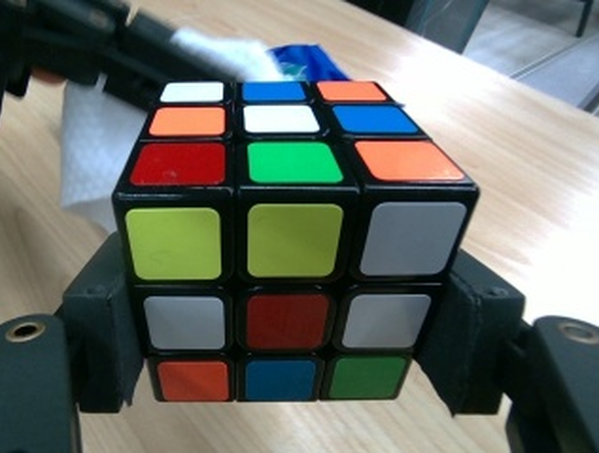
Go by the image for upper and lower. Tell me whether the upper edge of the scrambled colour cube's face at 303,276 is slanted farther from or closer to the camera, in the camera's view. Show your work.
Normal (right, down, forward): [0.15, 0.54, -0.83]
Result: Closer.
